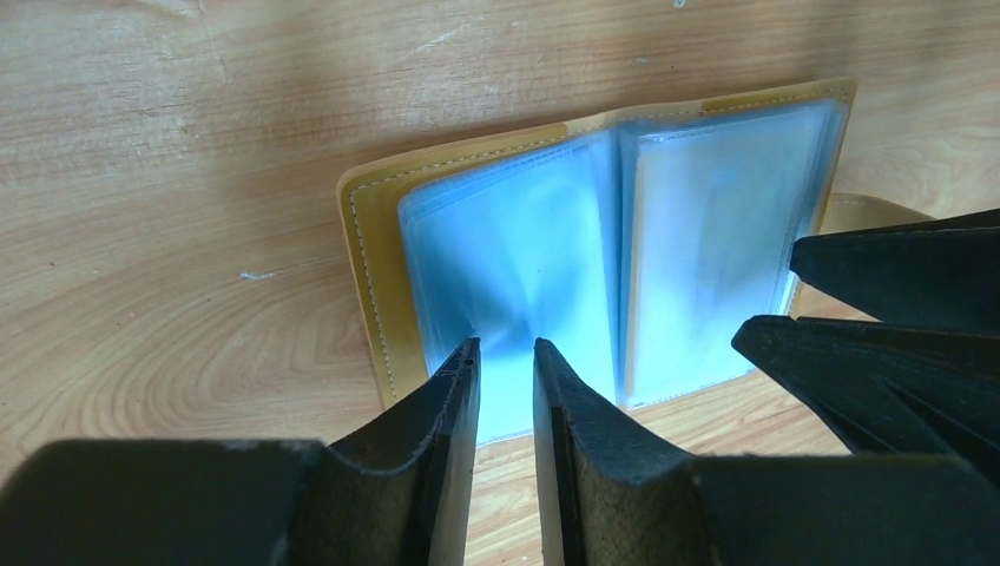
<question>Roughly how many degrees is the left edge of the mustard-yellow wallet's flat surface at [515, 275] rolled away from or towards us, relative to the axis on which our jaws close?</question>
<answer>Towards us by 18 deg</answer>
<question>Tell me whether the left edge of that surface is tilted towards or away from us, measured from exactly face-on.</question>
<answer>Towards us</answer>
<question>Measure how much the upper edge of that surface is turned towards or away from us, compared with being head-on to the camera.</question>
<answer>Towards us by 28 deg</answer>
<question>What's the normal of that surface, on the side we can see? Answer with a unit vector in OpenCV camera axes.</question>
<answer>(0.30, 0.45, -0.84)</answer>
